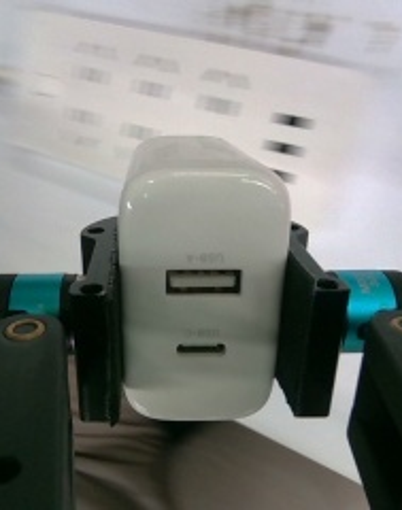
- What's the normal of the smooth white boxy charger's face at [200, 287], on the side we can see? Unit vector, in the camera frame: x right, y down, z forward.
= [0.11, 0.31, -0.95]
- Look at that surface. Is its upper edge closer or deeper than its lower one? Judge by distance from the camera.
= closer
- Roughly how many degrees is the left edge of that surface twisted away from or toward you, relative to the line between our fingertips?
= 1 degree away from me
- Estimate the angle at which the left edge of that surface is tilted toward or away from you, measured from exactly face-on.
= 6 degrees toward me
